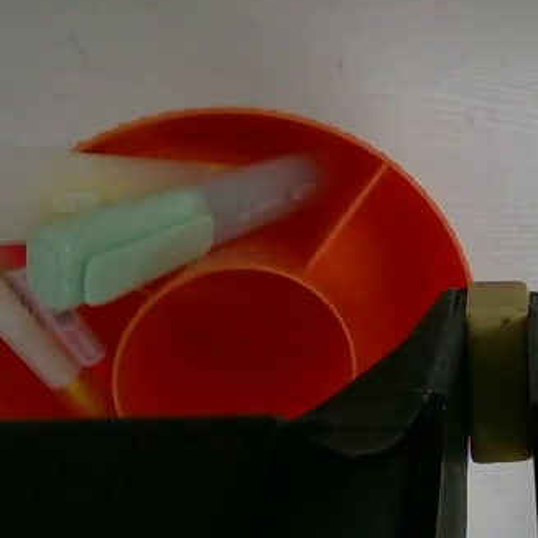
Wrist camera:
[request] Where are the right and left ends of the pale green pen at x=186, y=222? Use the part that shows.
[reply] x=318, y=169 and x=29, y=286
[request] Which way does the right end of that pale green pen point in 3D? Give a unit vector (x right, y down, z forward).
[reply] [0.68, -0.39, 0.62]
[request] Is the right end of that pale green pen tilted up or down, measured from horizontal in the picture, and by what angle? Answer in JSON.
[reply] {"direction": "up", "degrees": 22}
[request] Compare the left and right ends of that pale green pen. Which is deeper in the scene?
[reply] right
